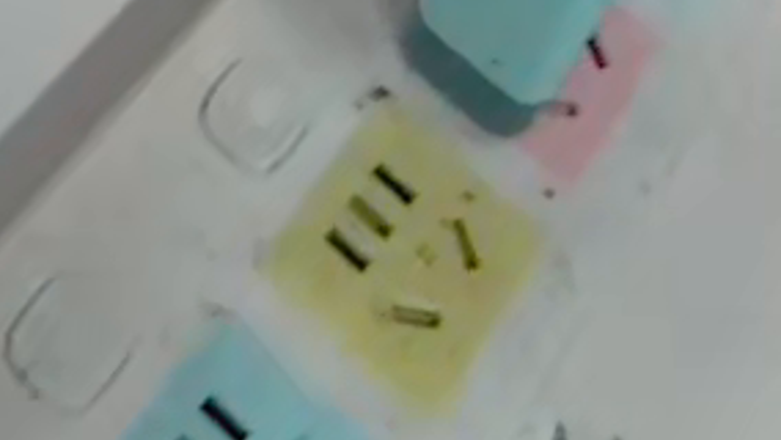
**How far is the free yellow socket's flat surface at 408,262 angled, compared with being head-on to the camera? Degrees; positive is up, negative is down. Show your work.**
Normal (right, down, forward): [0.24, -0.42, -0.88]
Result: 25

